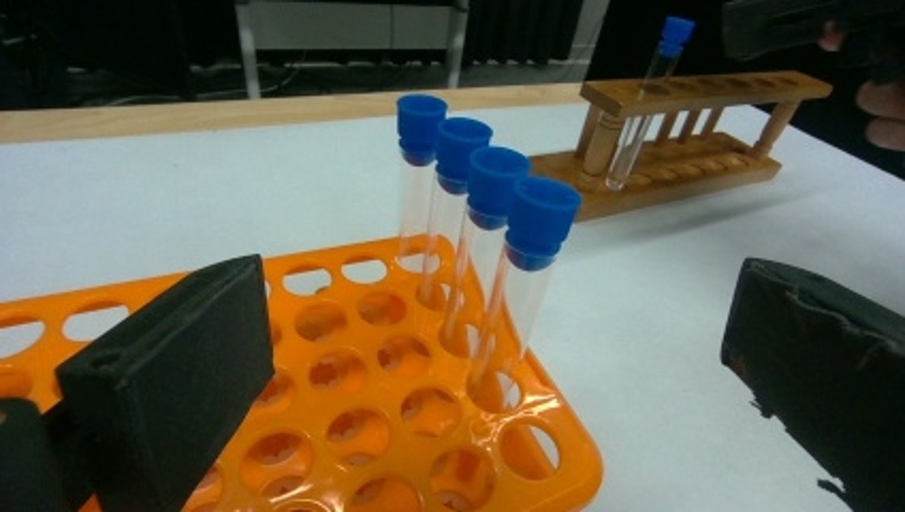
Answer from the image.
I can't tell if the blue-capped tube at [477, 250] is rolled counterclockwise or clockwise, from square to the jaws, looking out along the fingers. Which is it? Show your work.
Ends: lower [449, 352]; upper [505, 147]
Axis, upper to lower (right, down, forward): (-0.17, 0.75, 0.64)
Fingers: (0.00, -0.30, 0.95)
Result: CW
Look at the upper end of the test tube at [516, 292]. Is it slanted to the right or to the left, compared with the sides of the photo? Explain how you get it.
Ends: upper [551, 179]; lower [481, 407]
Result: right
